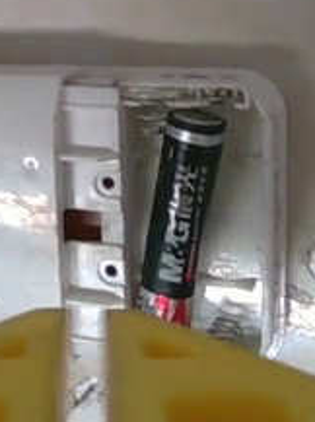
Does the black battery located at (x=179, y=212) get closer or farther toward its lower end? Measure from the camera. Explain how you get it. Ends: lower (x=157, y=319); upper (x=200, y=109)
Axis, upper to lower (right, down, forward): (-0.19, 0.91, 0.37)
Result: Farther.
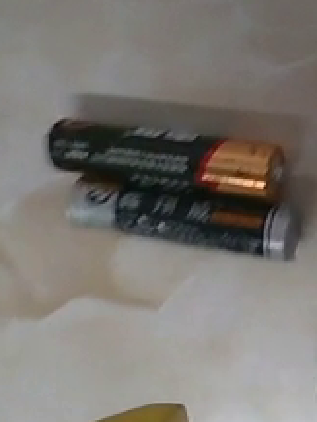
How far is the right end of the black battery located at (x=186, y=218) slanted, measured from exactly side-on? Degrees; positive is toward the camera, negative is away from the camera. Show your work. Ends: right (x=297, y=237); left (x=70, y=199)
Axis, left to right (right, down, forward): (0.90, 0.16, -0.40)
Result: 22
